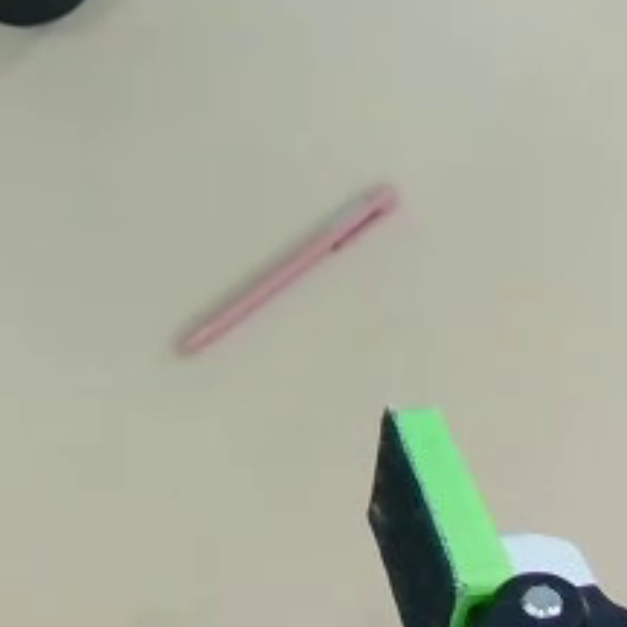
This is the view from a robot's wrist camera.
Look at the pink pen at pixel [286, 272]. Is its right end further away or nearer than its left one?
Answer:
further away
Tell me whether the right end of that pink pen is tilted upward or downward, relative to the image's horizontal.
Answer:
upward
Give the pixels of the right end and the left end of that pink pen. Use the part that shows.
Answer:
[393, 190] and [178, 352]
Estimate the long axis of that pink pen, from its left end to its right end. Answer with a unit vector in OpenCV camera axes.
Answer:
x=0.77, y=-0.59, z=0.25
